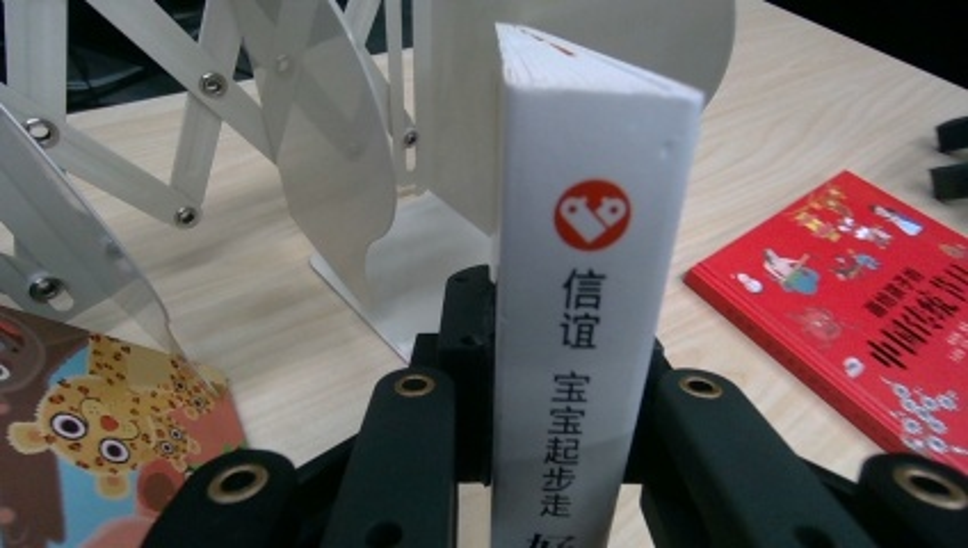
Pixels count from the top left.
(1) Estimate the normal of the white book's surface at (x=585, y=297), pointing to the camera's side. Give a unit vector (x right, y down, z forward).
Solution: [-0.05, 0.48, -0.87]
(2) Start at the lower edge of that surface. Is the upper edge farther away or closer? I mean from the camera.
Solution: Closer
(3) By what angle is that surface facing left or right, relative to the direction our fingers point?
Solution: 3 degrees left
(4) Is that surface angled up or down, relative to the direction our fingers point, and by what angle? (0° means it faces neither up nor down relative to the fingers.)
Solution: 11 degrees down
